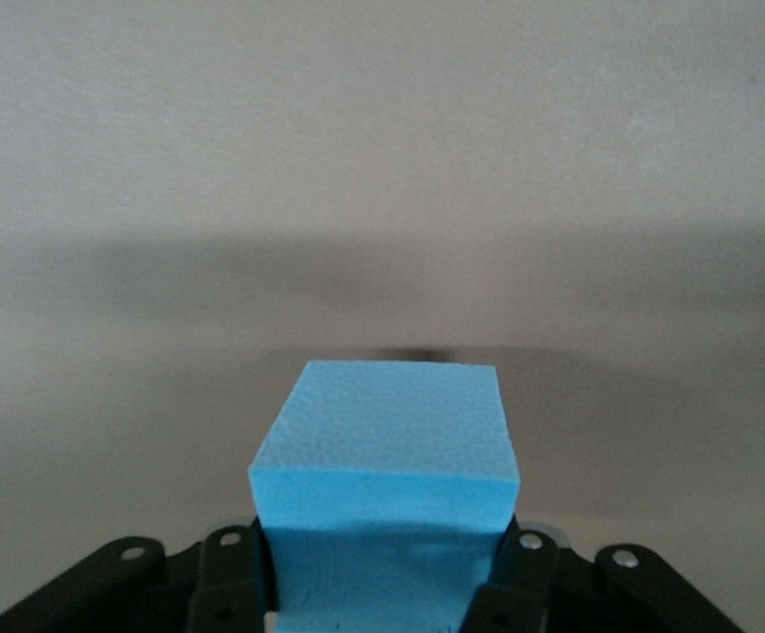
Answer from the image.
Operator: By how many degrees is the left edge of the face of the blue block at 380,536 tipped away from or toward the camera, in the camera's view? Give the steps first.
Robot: Normal (right, down, forward): [-0.07, 0.29, -0.95]
Result: 5 degrees away
